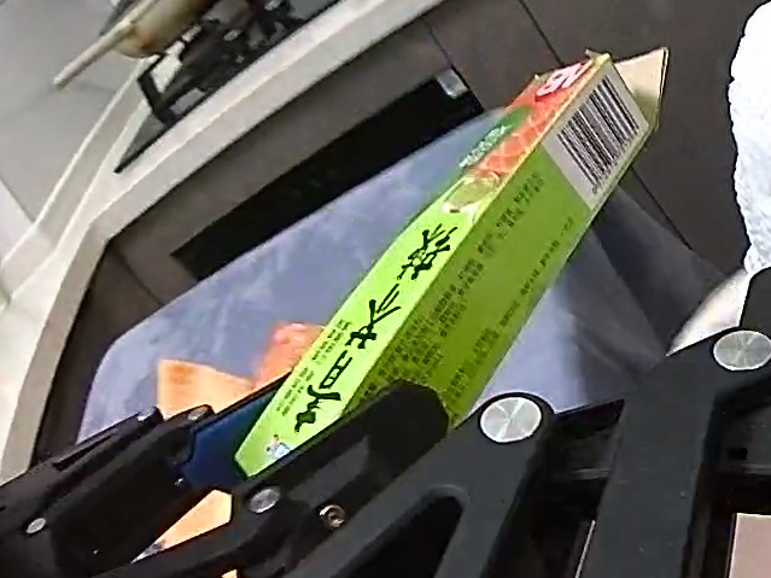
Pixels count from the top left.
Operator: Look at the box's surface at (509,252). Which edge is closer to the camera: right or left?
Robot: Left
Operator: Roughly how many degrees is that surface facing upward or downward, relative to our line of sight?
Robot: 0 degrees
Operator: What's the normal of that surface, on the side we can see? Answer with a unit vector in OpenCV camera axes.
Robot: x=0.37, y=0.06, z=-0.93
